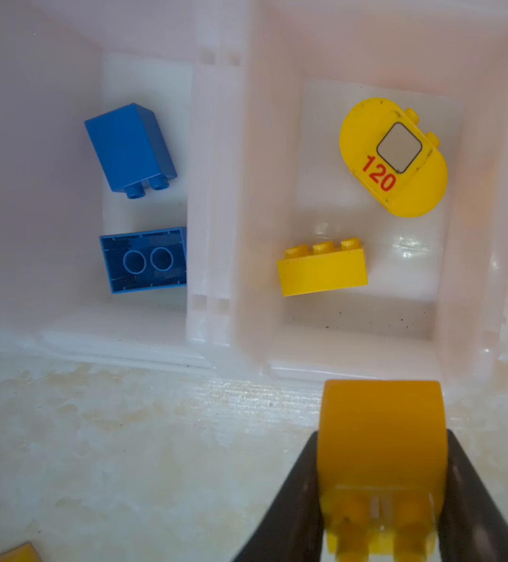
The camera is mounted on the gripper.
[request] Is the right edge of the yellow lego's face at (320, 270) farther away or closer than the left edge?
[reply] closer
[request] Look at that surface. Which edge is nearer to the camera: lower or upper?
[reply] upper
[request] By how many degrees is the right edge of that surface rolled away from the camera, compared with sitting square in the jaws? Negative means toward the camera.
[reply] 0
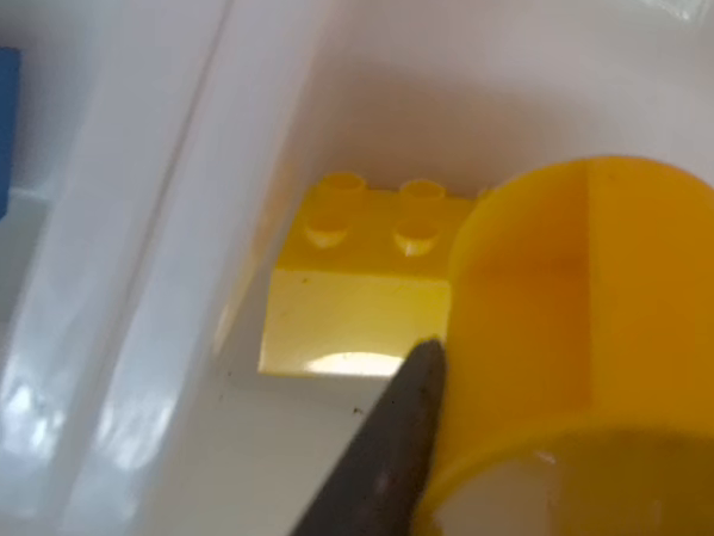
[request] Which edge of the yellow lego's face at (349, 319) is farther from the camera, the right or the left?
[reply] left
